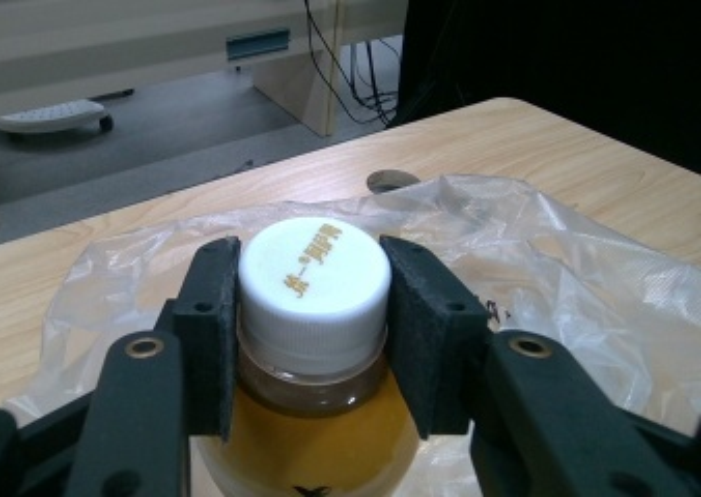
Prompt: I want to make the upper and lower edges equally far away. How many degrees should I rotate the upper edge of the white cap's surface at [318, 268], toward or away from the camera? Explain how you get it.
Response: Normal (right, down, forward): [0.12, -0.77, -0.62]
Result: turn it toward the camera by 48°

